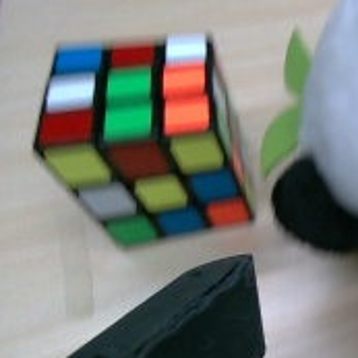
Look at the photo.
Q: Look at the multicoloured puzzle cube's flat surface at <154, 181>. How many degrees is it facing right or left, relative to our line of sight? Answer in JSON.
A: {"direction": "left", "degrees": 4}
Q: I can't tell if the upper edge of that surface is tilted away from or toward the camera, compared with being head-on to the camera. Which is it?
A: toward
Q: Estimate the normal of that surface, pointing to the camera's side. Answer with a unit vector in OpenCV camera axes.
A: (-0.03, 0.73, -0.69)
